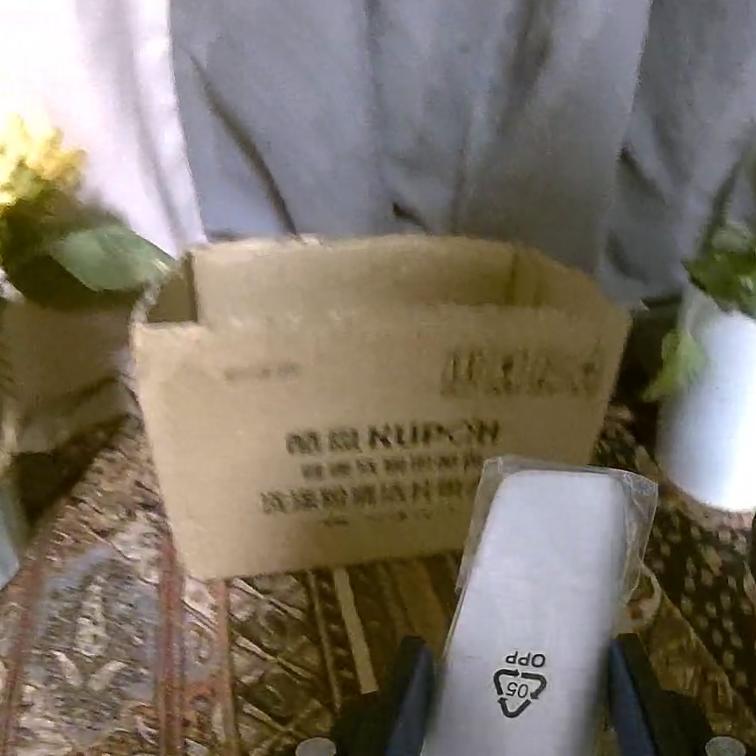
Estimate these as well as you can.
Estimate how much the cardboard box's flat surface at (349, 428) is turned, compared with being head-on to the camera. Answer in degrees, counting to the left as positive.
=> -7
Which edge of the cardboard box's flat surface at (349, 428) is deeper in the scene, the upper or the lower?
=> the lower edge
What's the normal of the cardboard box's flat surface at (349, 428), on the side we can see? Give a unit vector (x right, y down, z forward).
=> x=0.14, y=0.46, z=-0.87
